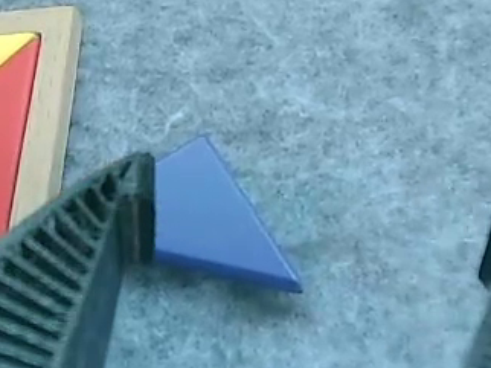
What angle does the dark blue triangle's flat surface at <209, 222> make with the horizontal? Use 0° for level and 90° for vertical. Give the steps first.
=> Normal (right, down, forward): x=-0.15, y=-0.37, z=-0.92
Up: x=-0.13, y=-0.36, z=-0.92
Result: 1 degree
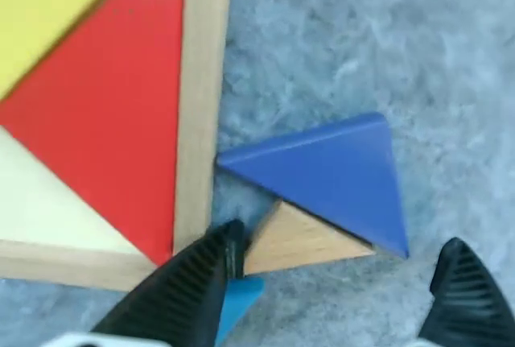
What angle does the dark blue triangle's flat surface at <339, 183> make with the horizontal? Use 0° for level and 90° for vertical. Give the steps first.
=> Normal (right, down, forward): x=-0.07, y=0.43, z=-0.90
Up: x=-0.04, y=0.45, z=-0.89
Result: 2 degrees
